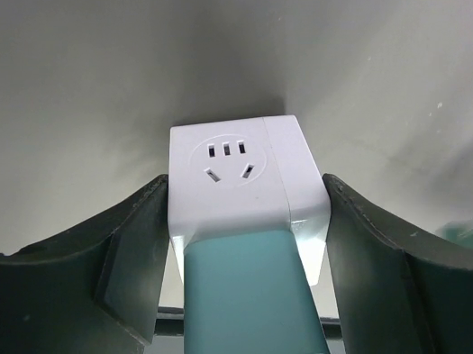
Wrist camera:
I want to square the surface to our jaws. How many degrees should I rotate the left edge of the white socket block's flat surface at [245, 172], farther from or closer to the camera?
turn it 2 deg farther from the camera
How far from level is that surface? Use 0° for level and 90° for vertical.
86 deg
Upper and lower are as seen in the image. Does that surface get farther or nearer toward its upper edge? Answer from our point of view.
farther
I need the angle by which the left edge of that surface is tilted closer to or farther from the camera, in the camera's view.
2 deg closer
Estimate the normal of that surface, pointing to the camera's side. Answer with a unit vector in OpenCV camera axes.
x=0.00, y=-0.65, z=-0.76
